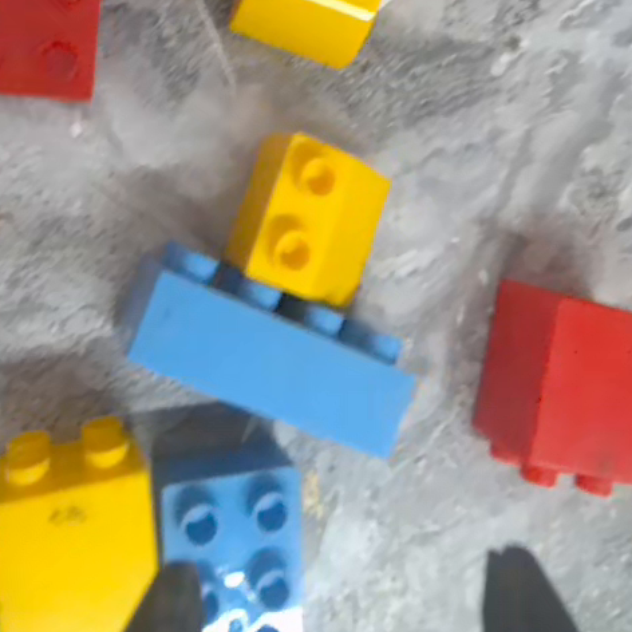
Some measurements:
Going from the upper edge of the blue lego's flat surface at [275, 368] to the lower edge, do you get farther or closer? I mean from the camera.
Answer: farther
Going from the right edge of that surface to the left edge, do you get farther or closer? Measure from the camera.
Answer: closer
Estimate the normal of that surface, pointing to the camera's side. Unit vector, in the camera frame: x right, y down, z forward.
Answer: x=0.28, y=0.20, z=-0.94
